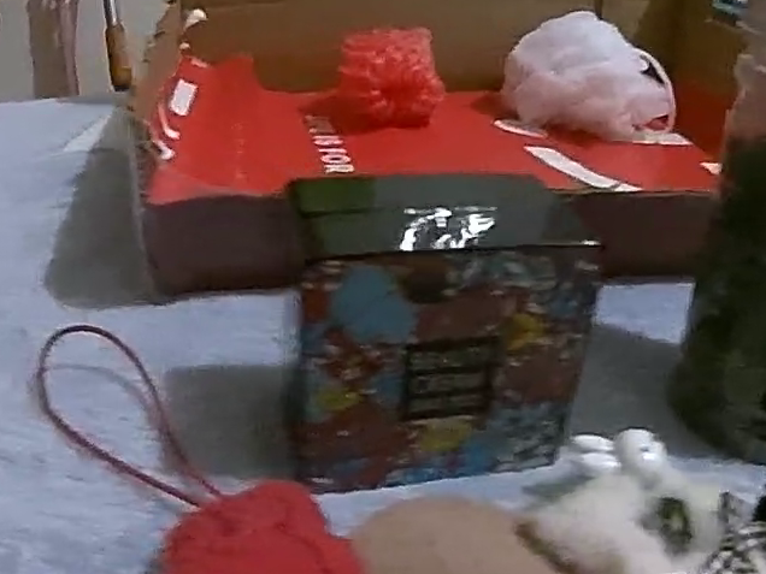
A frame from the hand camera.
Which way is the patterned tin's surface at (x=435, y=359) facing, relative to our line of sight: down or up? Down
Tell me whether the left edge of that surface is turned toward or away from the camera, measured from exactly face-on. Toward the camera
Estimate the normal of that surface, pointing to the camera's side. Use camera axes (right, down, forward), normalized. x=0.22, y=0.50, z=-0.84
